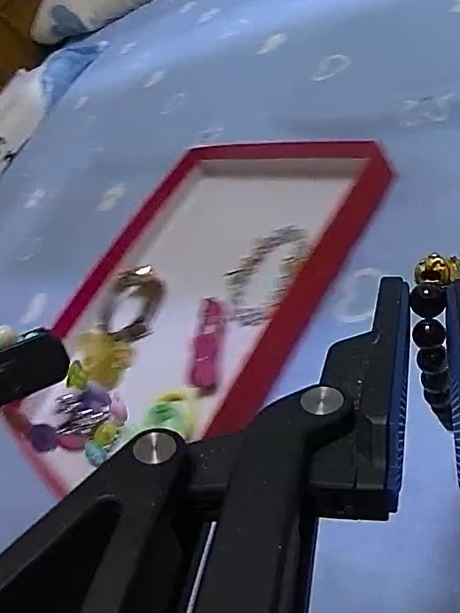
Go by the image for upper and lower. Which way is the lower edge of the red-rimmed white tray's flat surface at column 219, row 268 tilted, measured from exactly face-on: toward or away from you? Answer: toward
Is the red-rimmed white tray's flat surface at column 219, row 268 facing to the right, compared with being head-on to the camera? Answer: no
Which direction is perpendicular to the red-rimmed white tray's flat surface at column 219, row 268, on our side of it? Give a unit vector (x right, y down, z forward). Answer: (-0.60, -0.54, -0.59)
